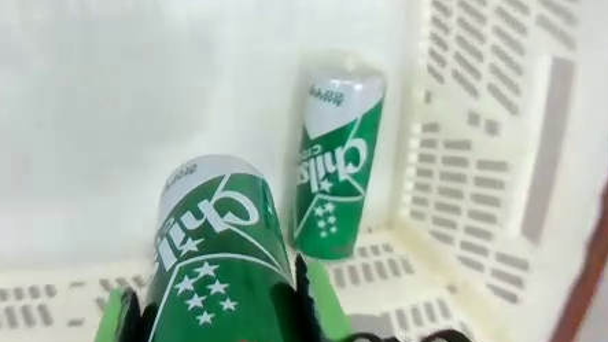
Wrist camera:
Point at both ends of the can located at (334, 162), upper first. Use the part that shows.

(349, 66) and (316, 258)

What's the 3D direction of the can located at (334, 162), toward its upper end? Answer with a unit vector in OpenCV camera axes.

x=0.14, y=-0.92, z=-0.37

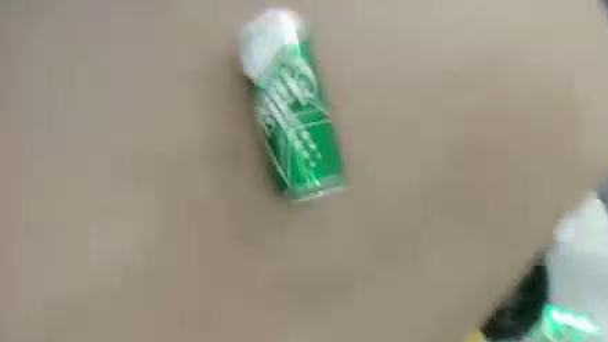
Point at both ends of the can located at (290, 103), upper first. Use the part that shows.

(266, 10) and (317, 196)

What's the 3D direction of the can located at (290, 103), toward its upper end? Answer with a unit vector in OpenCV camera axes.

x=-0.29, y=-0.95, z=0.10

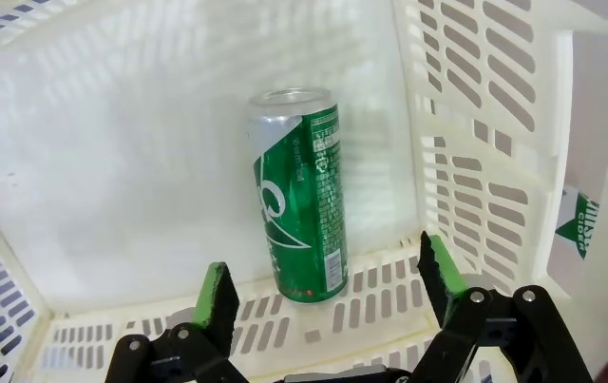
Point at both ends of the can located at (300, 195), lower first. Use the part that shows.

(312, 302) and (289, 88)

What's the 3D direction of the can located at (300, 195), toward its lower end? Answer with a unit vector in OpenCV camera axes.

x=0.09, y=0.88, z=0.46

